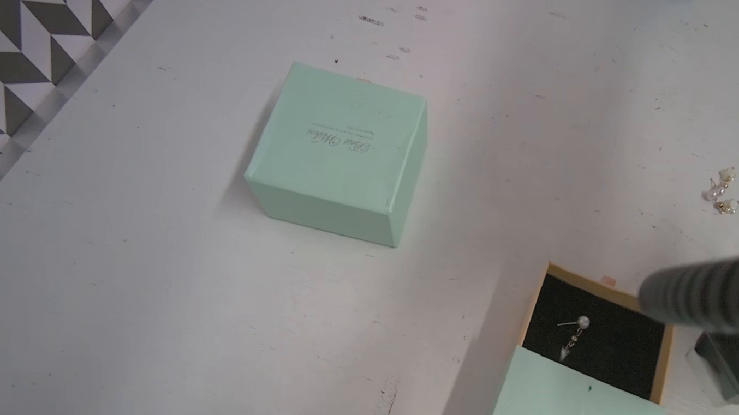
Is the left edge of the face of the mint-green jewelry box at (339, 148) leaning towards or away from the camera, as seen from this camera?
away from the camera
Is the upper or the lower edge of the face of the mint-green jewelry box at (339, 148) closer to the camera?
the lower edge
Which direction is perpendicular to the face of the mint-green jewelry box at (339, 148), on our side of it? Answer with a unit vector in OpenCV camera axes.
(-0.11, -0.57, -0.81)
